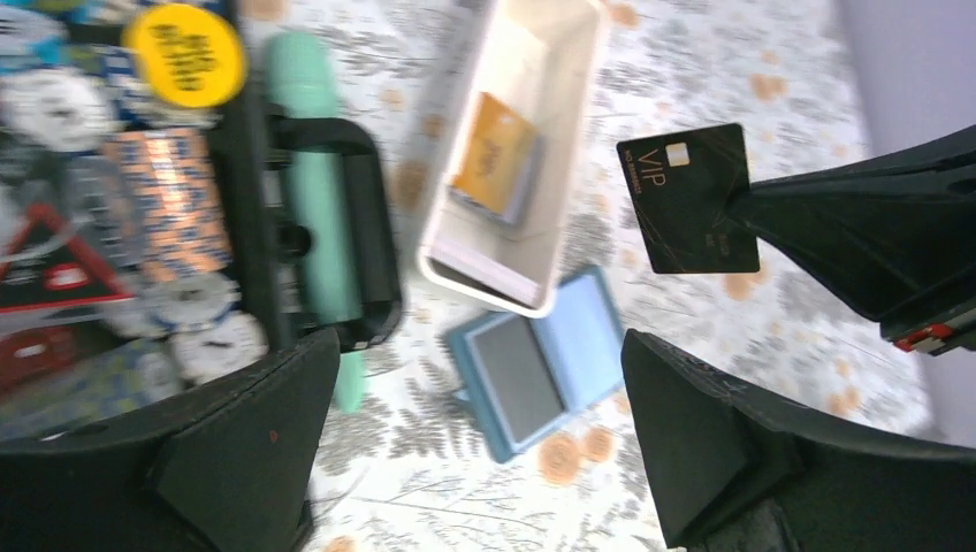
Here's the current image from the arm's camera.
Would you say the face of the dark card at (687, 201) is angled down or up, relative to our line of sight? Down.
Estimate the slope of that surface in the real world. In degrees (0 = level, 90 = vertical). 71 degrees.
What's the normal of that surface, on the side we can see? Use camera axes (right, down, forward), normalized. x=-0.37, y=0.61, z=-0.70
